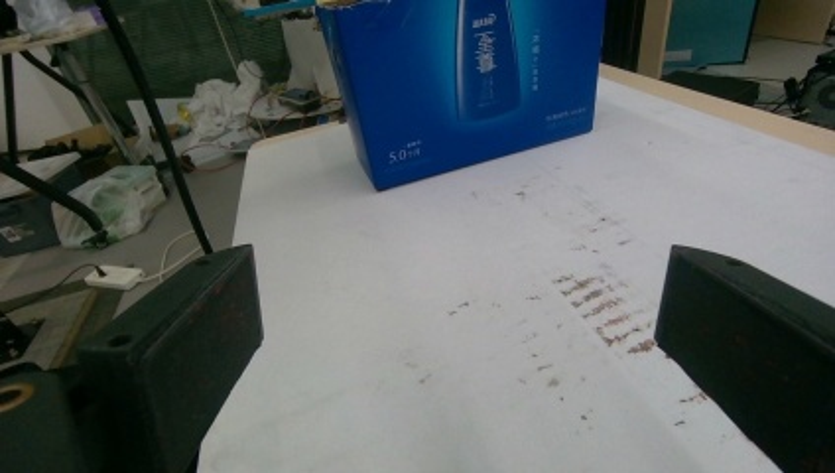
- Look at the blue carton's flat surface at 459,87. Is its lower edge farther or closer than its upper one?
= farther
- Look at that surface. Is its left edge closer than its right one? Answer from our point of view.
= yep
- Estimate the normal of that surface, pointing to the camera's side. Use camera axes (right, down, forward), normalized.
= [0.30, 0.52, -0.80]
